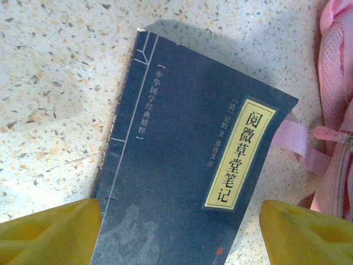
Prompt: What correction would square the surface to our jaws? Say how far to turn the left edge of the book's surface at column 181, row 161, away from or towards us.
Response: Turn it 23° away from us

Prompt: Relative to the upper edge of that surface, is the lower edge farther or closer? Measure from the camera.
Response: Farther

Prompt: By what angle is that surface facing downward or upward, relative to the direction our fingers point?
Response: 11° upward

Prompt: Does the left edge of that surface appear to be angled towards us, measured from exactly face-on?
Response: Yes

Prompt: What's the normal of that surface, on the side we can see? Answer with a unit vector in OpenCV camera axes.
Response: (0.38, 0.26, -0.89)

